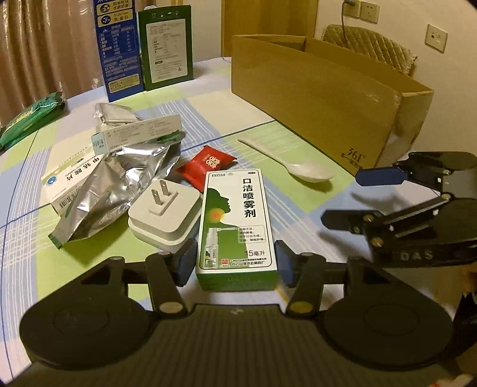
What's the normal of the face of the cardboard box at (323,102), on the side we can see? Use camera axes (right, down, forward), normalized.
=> [-0.84, 0.40, -0.36]
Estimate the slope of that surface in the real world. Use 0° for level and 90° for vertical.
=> 88 degrees
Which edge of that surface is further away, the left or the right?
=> the left edge
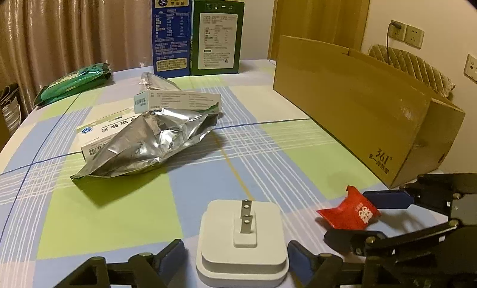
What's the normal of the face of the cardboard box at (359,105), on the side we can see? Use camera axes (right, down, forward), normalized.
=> [-0.94, 0.16, -0.32]
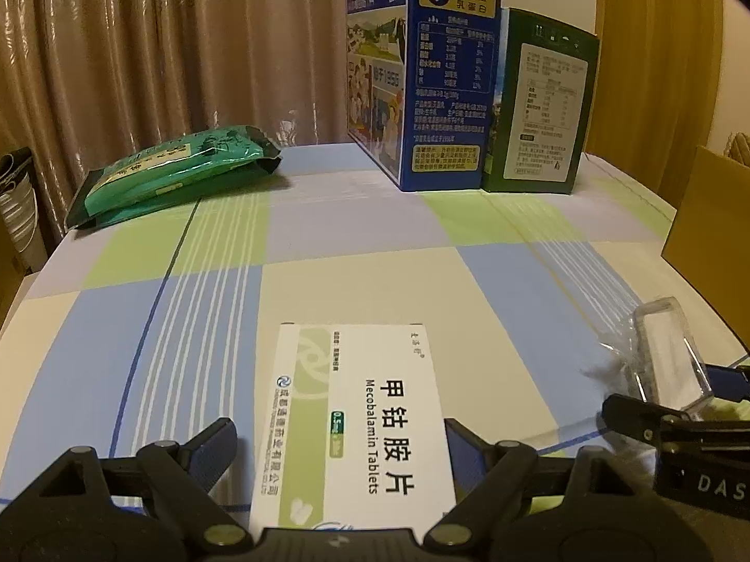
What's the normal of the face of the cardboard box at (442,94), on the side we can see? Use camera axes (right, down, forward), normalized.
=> [0.28, 0.57, -0.77]
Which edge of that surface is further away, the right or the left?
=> the right edge
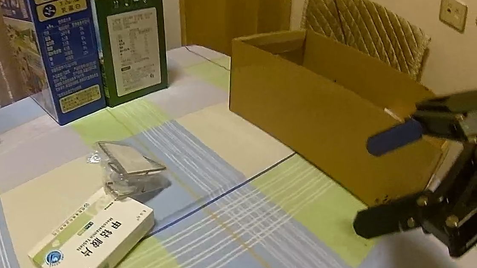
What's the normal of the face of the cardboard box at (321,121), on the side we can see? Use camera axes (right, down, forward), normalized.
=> [-0.71, 0.35, -0.61]
